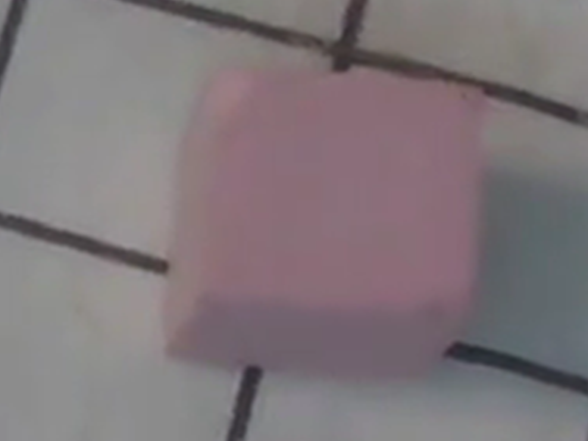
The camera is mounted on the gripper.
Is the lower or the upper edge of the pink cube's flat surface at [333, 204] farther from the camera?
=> Upper.
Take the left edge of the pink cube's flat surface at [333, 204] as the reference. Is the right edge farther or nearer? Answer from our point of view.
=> Farther.
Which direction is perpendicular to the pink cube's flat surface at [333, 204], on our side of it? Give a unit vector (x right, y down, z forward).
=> [0.16, -0.28, -0.95]
